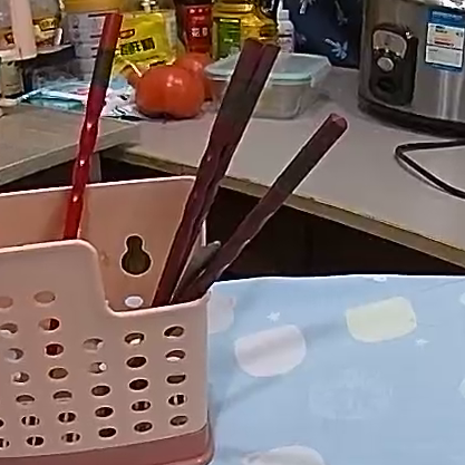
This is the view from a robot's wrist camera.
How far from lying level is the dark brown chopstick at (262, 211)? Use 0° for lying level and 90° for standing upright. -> 52°
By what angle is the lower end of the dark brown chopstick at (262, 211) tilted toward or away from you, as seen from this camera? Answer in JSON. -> {"direction": "away", "degrees": 35}
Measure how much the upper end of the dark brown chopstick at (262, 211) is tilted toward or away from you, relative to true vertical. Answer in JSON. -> {"direction": "toward", "degrees": 20}
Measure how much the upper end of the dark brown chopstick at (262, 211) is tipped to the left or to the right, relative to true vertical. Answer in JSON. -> {"direction": "right", "degrees": 35}
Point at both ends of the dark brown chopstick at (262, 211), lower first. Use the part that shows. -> (181, 306) and (343, 118)
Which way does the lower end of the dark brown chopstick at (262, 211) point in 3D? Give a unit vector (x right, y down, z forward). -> (-0.51, 0.62, 0.60)
